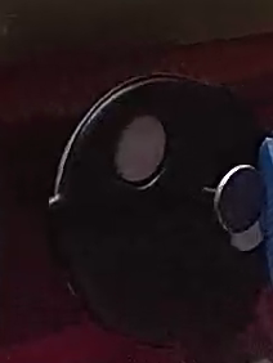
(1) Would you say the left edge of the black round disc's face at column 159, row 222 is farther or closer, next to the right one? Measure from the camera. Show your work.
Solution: Normal (right, down, forward): (0.36, 0.09, -0.93)
Result: closer
